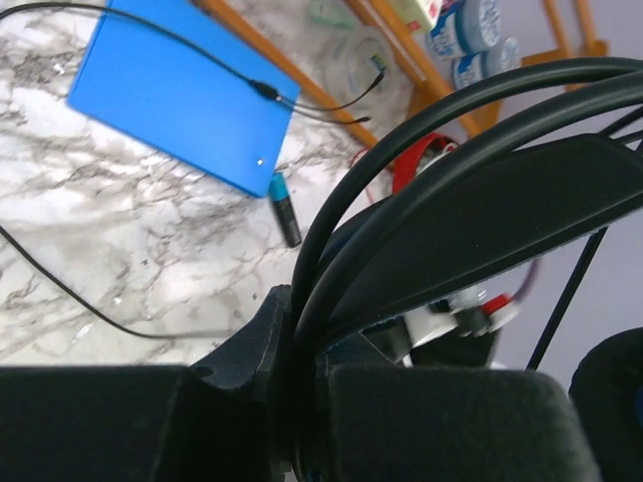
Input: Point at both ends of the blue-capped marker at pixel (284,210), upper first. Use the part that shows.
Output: (273,173) and (295,246)
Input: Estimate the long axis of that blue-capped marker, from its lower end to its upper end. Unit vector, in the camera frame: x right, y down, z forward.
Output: (-0.24, -0.89, -0.40)
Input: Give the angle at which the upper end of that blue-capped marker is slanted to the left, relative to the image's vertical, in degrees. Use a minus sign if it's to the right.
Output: 17
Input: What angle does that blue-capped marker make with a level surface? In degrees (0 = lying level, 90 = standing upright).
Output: 2°
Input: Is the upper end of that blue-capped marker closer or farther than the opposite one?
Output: closer
